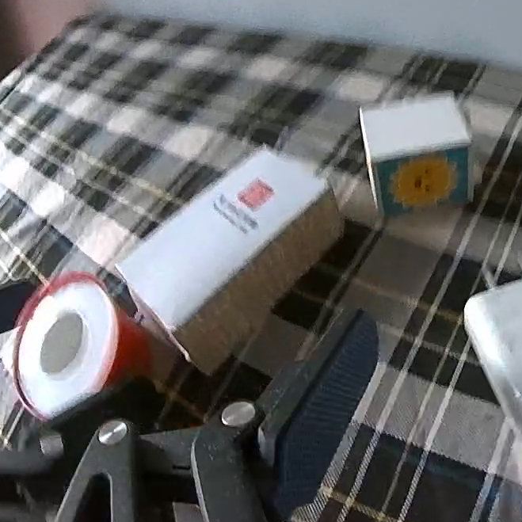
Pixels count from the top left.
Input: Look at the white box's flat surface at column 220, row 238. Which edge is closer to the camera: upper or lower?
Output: The lower edge
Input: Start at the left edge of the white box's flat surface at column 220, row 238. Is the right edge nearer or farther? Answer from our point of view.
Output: Nearer
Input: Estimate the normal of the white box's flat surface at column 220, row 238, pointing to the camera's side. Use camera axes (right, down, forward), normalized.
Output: x=-0.30, y=-0.60, z=-0.74
